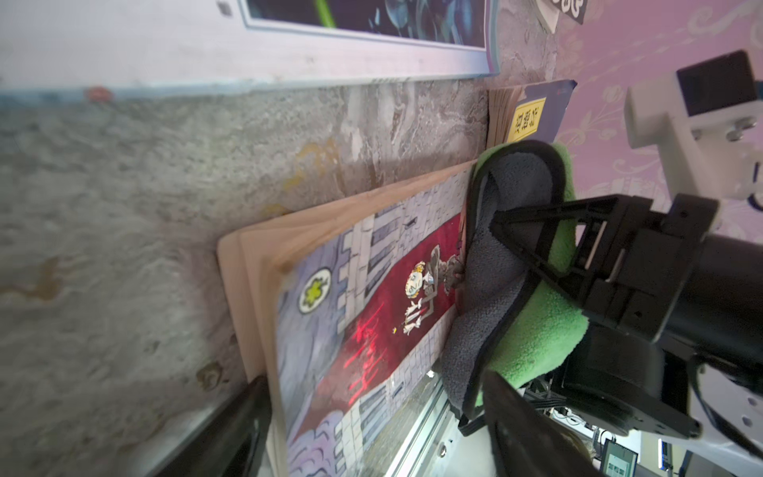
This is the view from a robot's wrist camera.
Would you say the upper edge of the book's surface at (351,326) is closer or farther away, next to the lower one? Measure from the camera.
Closer
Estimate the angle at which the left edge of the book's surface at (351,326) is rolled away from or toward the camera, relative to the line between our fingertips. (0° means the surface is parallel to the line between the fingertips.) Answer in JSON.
{"direction": "toward", "degrees": 52}
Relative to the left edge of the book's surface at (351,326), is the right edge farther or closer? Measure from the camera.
Farther
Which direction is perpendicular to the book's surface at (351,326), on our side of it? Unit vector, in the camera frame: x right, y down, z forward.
x=0.79, y=0.25, z=-0.56
